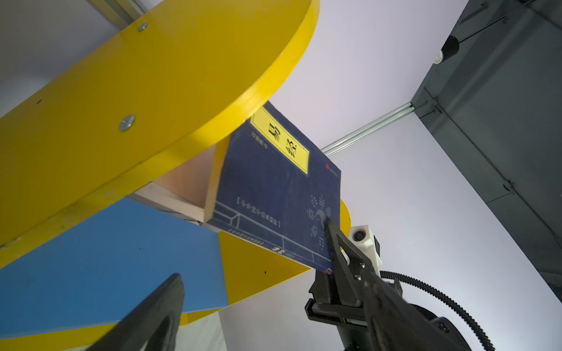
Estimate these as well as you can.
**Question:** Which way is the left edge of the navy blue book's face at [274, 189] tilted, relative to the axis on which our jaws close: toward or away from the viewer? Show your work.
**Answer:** Normal (right, down, forward): (0.75, -0.26, -0.60)
Line between the fingertips: (1.00, 0.00, 0.04)
Result: toward

